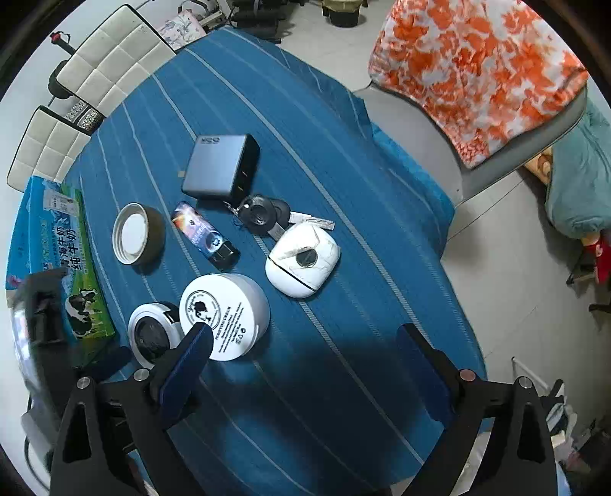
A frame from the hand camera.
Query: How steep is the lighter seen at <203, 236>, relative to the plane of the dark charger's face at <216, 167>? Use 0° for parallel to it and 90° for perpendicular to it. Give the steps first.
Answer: Ends: left <175, 207>; right <233, 264>
Axis, right to left (right, down, forward): (-0.76, -0.63, 0.15)
Other normal: (-0.11, -0.07, -0.99)
Result: 2 deg
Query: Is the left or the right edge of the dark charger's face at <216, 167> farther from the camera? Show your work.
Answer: Normal (right, down, forward): (-0.11, -0.07, -0.99)
Result: The left edge
